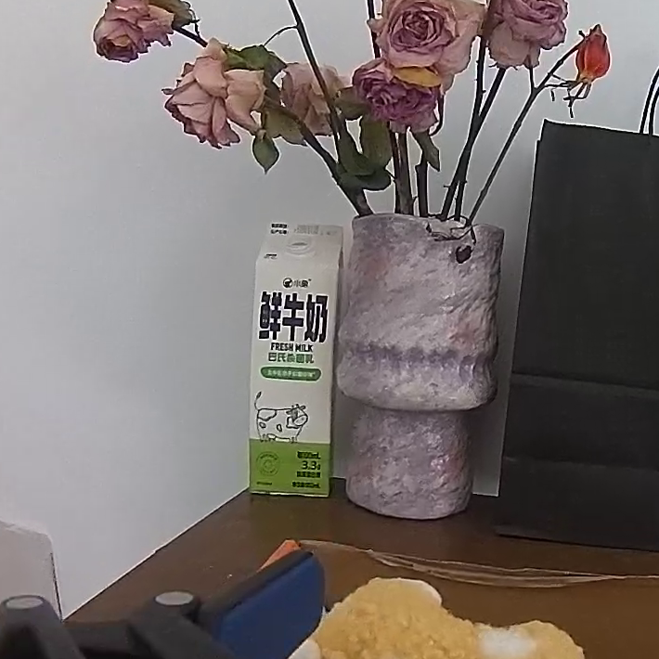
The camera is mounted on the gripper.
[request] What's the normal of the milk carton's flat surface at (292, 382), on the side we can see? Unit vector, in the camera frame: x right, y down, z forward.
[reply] (-0.10, 0.06, -0.99)
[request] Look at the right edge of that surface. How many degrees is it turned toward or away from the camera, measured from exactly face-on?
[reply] 9 degrees toward
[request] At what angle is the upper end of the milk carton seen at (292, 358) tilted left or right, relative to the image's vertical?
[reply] 2 degrees right
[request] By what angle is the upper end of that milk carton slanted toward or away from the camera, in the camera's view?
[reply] 6 degrees toward
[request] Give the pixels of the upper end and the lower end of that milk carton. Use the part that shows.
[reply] (299, 223) and (291, 495)
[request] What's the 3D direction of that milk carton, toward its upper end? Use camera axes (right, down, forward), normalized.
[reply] (0.04, -1.00, -0.06)
